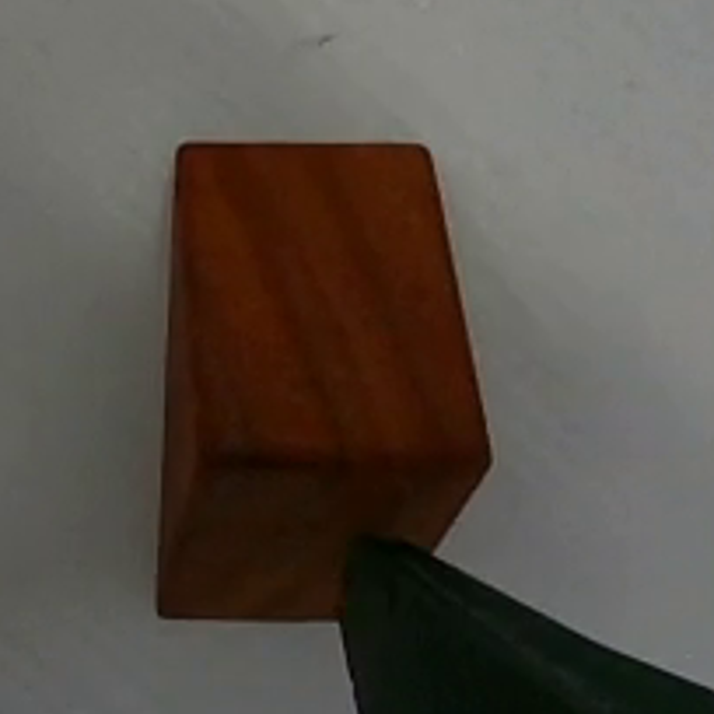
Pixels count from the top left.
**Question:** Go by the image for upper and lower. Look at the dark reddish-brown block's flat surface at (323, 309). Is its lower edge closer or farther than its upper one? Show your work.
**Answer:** Normal (right, down, forward): [0.23, -0.49, -0.84]
Result: Closer.

